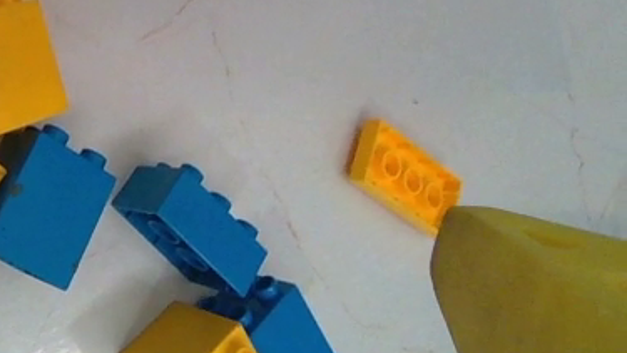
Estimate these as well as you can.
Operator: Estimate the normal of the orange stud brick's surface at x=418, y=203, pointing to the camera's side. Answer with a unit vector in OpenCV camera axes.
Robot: x=0.68, y=-0.04, z=-0.74
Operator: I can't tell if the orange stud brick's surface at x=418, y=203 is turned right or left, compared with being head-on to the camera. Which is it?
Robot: right
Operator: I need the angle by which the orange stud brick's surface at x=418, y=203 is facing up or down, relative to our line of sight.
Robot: 3 degrees up
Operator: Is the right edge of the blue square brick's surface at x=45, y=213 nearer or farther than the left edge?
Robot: farther
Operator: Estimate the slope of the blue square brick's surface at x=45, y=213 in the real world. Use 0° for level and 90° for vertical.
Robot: 0 degrees
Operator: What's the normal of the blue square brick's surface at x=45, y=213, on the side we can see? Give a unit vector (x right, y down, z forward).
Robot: x=0.71, y=0.01, z=-0.70
